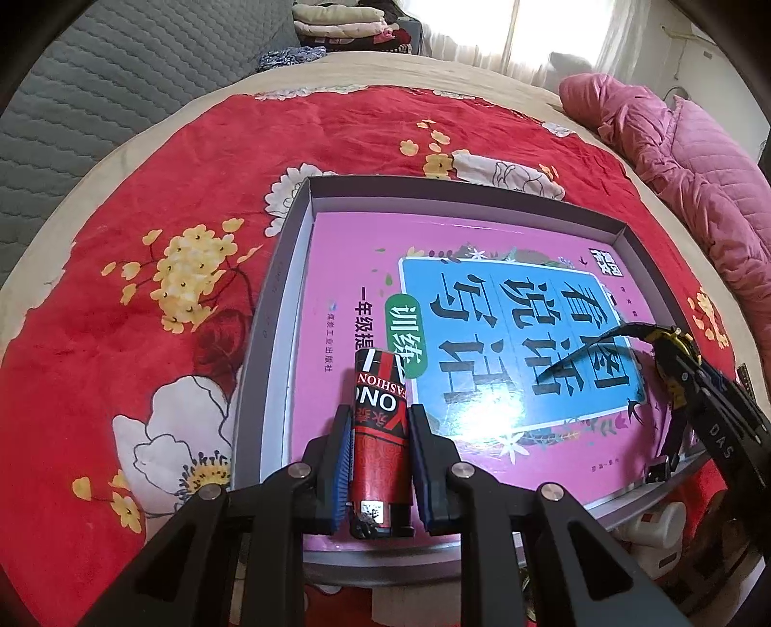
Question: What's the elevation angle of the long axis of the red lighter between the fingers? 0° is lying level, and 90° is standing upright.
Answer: 6 deg

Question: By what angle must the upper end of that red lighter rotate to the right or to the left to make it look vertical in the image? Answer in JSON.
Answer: {"turn": "none", "degrees": 0}

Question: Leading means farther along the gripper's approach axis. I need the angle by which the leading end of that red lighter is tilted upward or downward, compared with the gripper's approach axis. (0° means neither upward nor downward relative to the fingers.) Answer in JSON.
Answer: {"direction": "up", "degrees": 38}

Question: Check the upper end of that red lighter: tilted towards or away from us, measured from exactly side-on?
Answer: Away

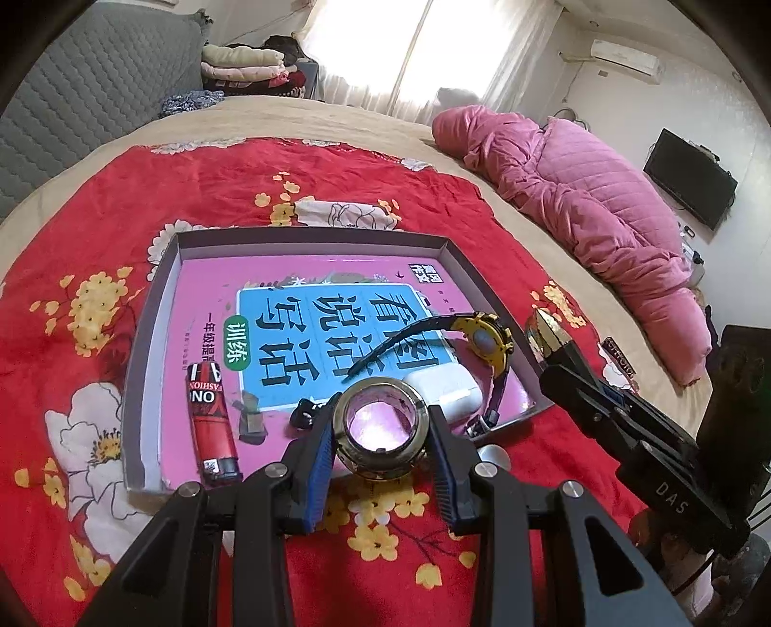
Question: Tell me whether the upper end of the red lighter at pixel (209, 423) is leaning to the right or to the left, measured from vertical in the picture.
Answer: Left

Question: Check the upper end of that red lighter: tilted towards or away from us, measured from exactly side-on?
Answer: Away

